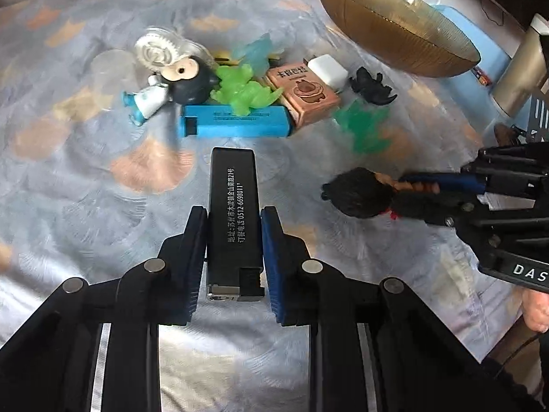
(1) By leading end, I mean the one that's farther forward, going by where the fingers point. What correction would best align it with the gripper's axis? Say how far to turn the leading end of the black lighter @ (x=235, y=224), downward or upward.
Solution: Turn it 30 degrees downward
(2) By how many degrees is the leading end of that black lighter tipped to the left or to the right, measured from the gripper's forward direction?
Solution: 2 degrees to the right
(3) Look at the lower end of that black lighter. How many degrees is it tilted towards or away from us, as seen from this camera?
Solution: 31 degrees towards us
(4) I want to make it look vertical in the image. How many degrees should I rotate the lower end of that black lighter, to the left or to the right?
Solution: Turn it 1 degree to the right
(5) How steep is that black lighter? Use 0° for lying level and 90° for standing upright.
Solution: 7 degrees
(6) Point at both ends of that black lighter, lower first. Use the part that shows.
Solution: (x=234, y=301) and (x=236, y=147)
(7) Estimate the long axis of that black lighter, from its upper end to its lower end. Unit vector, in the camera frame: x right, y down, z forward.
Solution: [0.08, 0.85, -0.53]
